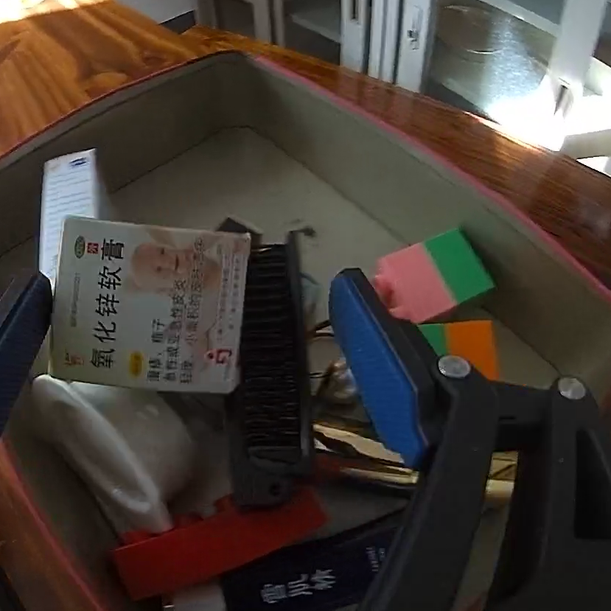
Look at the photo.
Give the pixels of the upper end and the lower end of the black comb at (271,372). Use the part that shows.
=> (277,233) and (259,508)
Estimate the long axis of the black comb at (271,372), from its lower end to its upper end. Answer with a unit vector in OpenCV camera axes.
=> (-0.02, -0.83, 0.56)
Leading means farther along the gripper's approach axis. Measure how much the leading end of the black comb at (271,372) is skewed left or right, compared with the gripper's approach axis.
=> 10° right
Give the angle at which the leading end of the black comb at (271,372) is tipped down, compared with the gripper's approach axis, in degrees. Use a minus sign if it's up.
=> -23
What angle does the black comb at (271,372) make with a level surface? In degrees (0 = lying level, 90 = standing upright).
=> 7°
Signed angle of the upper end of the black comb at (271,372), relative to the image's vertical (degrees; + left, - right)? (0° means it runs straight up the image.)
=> -4
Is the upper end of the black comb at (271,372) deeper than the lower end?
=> Yep
